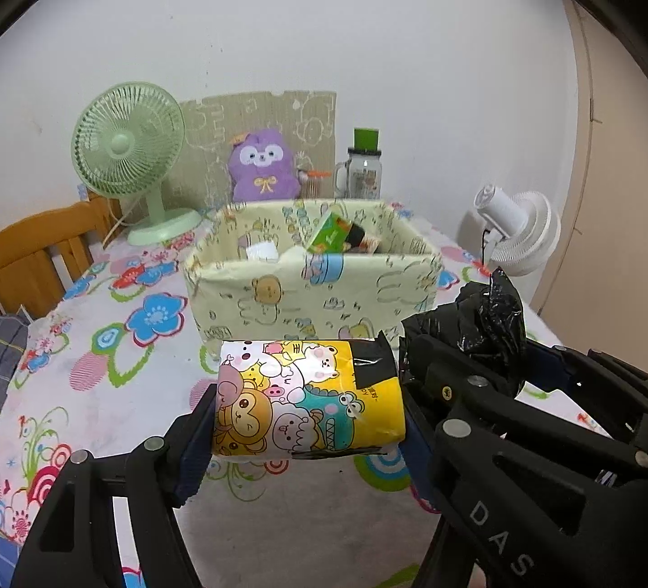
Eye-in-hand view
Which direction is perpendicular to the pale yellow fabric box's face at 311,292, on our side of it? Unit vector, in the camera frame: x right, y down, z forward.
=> [0.14, 0.58, -0.80]
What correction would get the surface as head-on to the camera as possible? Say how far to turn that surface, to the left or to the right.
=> Turn it left by 8 degrees
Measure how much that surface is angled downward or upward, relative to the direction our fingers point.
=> Down by 25 degrees
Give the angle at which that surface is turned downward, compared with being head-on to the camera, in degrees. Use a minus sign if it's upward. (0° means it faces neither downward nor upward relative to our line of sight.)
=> 35
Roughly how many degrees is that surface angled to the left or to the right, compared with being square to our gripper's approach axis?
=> Right by 6 degrees
